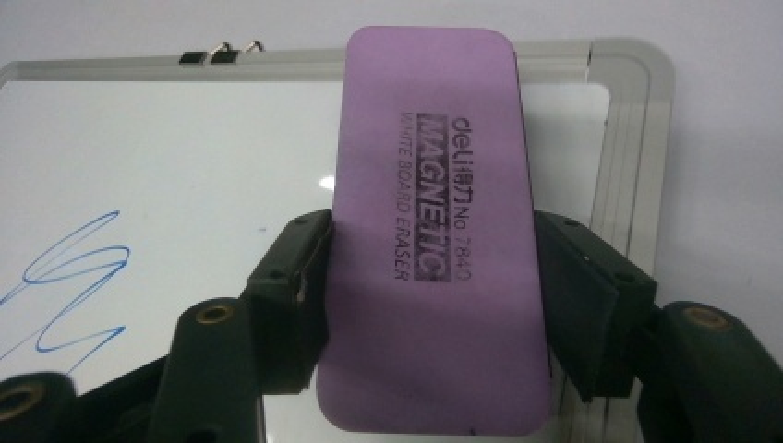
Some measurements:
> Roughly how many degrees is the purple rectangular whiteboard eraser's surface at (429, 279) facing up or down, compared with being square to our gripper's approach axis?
Up by 35°.
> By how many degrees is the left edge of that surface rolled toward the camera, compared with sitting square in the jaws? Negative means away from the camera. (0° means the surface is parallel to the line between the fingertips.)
-3
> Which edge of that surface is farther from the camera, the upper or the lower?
Upper.
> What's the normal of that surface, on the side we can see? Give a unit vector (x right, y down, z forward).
x=-0.04, y=-0.29, z=-0.96
